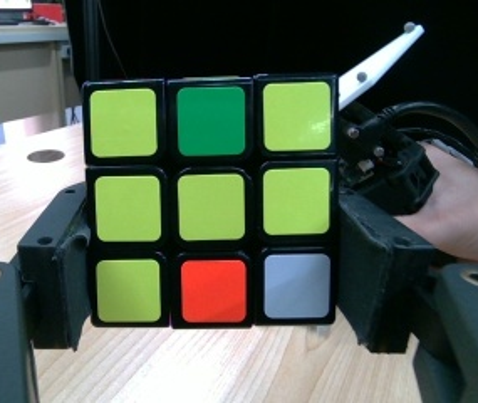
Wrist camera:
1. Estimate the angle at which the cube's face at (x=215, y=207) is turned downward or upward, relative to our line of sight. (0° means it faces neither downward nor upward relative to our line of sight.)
Down by 5 degrees.
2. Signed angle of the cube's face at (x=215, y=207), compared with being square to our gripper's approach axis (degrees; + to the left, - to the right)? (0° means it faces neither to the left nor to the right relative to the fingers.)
4
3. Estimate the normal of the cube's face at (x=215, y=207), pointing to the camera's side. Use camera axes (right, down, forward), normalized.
(0.13, 0.07, -0.99)
